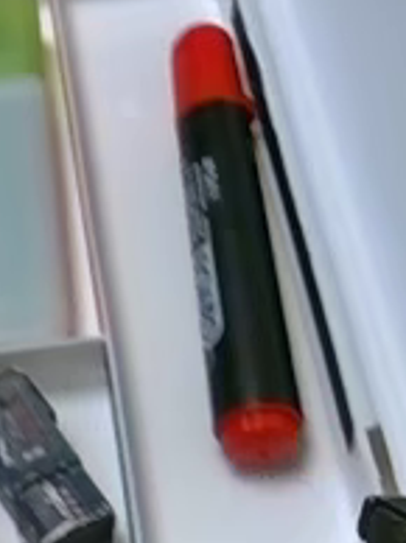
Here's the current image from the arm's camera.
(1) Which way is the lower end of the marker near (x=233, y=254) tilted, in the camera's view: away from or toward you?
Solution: Toward me
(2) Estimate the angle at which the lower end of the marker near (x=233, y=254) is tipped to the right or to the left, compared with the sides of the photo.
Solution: To the right by 9°
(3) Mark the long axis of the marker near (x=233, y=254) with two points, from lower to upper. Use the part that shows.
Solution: (x=266, y=470) and (x=198, y=26)
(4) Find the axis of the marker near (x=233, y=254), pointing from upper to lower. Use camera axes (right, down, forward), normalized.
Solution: [0.11, 0.77, -0.63]
